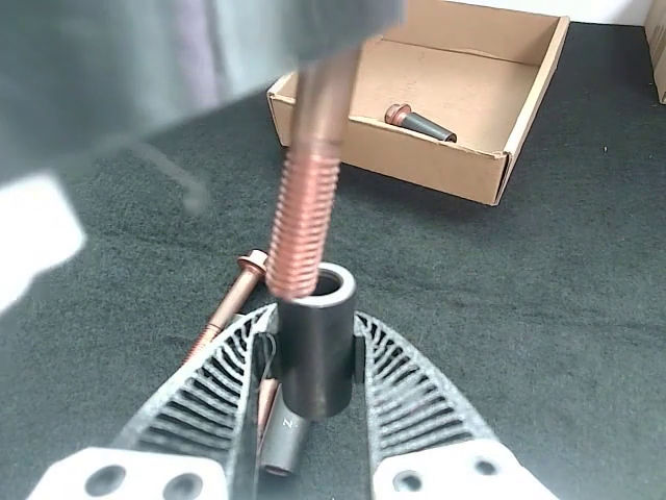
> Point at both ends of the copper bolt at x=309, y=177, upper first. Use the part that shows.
x=329, y=43 and x=290, y=300
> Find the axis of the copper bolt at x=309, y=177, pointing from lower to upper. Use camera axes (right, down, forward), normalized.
(0.16, -0.93, -0.32)
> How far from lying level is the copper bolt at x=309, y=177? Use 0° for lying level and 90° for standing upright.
54 deg
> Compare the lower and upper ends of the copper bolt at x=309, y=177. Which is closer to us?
The upper end
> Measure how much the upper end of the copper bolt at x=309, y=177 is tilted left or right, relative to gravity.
Right by 24 deg
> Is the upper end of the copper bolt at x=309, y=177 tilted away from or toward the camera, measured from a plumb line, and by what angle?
Away from the camera by 30 deg
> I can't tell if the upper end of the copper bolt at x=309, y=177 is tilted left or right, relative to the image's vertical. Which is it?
Right
